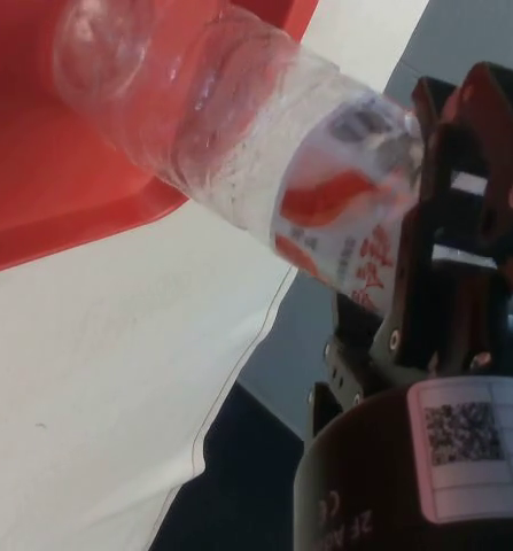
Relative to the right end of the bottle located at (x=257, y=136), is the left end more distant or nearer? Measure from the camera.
More distant
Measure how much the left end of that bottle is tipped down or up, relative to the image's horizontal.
33° up
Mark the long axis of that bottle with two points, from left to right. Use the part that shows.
(x=63, y=12) and (x=428, y=246)
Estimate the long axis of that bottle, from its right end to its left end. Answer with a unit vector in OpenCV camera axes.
x=-0.72, y=-0.54, z=0.43
